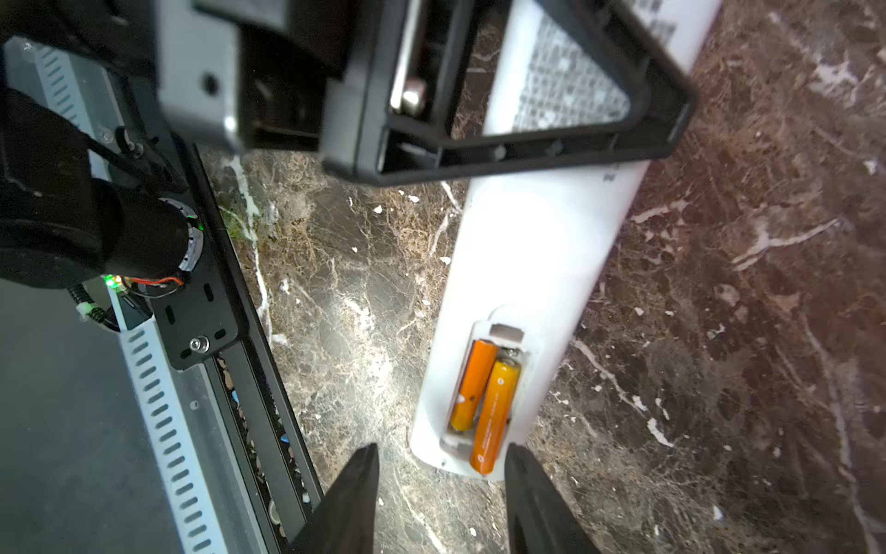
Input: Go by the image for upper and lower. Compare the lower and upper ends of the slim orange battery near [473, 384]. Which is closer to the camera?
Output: The upper end
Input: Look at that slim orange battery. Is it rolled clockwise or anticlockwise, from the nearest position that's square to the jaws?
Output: Clockwise
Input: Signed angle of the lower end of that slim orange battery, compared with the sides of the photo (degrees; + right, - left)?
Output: -18
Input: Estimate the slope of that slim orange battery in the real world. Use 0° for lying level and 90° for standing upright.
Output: 28 degrees
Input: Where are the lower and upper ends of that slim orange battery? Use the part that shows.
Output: [458, 431] and [487, 341]
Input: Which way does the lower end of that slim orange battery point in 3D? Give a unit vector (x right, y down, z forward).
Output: (-0.23, 0.89, 0.40)
